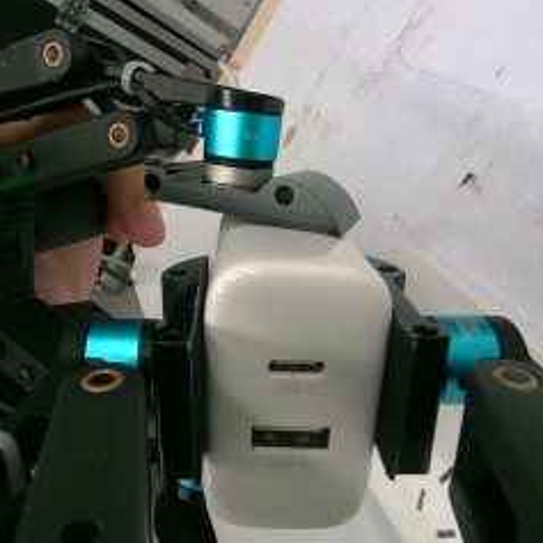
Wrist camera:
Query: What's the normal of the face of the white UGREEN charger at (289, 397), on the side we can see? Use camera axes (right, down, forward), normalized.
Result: (0.08, 0.29, -0.95)
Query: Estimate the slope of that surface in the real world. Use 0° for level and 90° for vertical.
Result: 65 degrees
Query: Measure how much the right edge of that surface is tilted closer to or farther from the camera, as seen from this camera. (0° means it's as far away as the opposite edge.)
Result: 7 degrees farther
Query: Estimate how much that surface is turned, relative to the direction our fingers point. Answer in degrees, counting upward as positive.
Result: 1
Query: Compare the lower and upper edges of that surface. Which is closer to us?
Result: upper
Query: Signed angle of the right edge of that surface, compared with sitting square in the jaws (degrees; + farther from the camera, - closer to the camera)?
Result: 0
